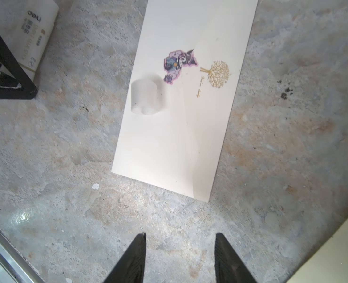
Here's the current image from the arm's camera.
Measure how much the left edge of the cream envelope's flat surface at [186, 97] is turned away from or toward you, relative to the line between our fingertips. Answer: away by 9°
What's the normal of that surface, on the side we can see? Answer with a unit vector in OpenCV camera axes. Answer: [-0.17, -0.06, -0.98]
